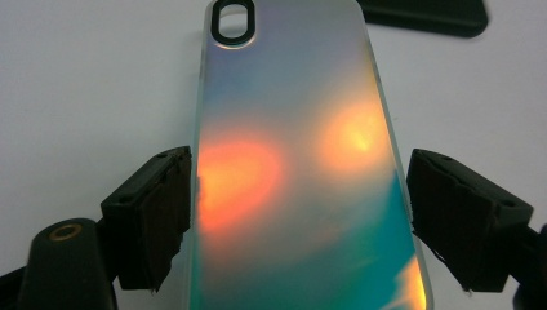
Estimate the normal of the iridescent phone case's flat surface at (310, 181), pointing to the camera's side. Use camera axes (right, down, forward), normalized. [0.08, -0.40, -0.91]
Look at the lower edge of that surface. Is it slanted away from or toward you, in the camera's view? Toward me.
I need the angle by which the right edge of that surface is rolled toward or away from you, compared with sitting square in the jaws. Away from me by 4 degrees.
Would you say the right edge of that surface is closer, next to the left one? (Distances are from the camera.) Nope.
